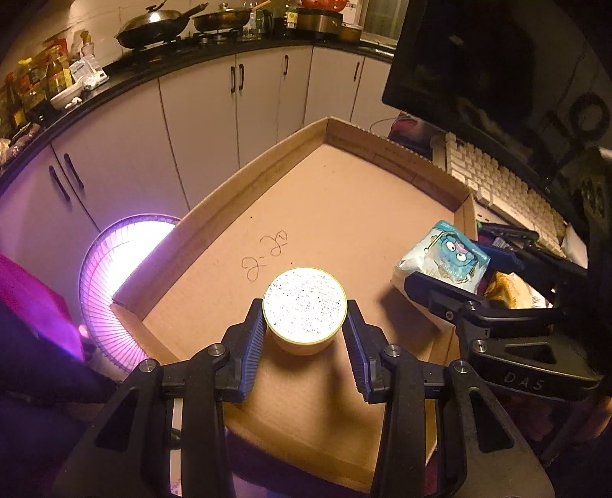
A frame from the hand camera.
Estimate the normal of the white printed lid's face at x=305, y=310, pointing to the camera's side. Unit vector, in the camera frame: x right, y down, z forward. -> x=0.05, y=-0.58, z=-0.81
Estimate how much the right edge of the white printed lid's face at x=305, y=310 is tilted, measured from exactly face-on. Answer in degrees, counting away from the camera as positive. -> 3
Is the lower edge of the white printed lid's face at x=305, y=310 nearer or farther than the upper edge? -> nearer
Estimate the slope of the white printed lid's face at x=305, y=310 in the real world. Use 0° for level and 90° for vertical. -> 4 degrees
